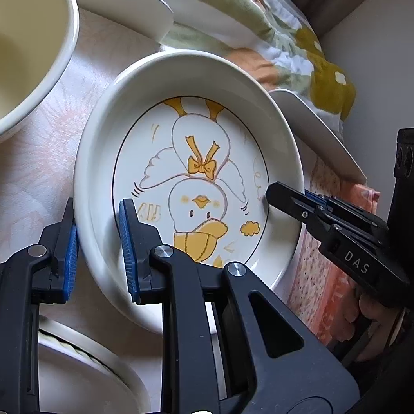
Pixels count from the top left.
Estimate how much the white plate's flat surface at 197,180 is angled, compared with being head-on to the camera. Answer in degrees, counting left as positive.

-35

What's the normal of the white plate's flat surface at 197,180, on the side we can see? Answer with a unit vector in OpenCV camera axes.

x=0.60, y=-0.01, z=-0.80

